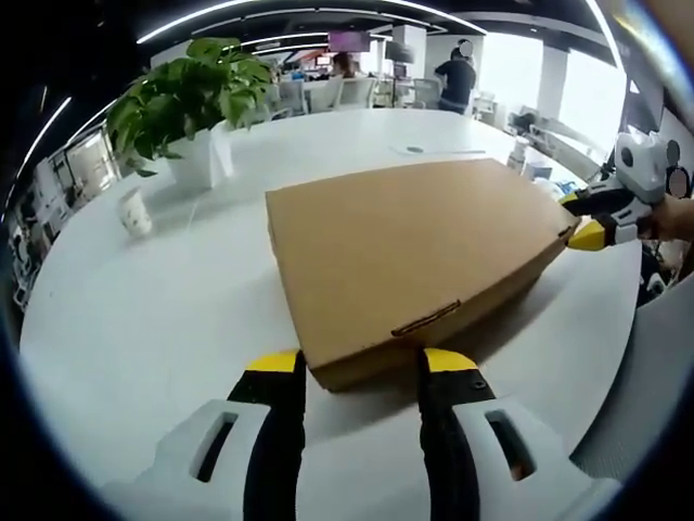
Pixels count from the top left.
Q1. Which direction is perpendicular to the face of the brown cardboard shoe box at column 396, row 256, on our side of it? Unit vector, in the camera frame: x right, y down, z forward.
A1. x=-0.04, y=-0.66, z=-0.75

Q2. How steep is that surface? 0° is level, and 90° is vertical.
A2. 1 deg

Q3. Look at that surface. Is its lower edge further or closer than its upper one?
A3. Closer

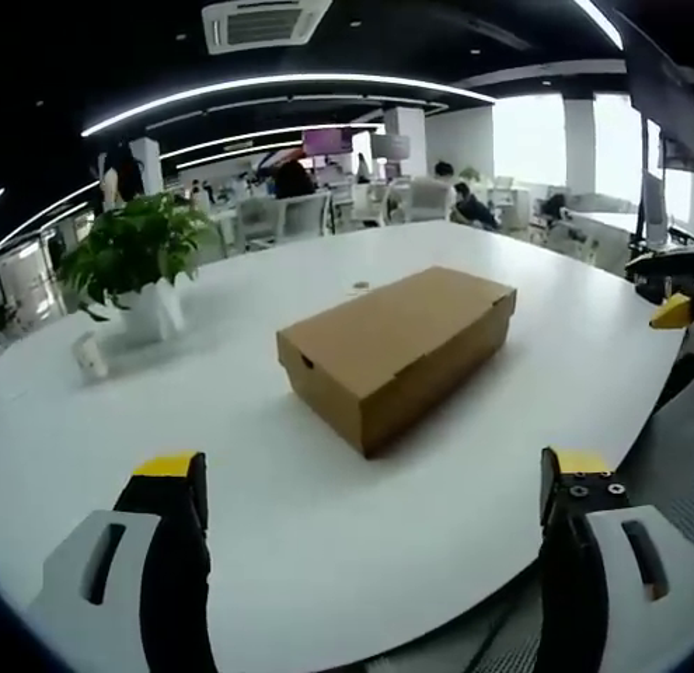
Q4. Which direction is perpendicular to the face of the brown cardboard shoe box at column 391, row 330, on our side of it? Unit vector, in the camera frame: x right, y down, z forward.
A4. x=-0.11, y=-0.84, z=-0.53

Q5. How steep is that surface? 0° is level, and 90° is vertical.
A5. 1 deg

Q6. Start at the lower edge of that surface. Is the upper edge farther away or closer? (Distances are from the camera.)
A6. Farther away

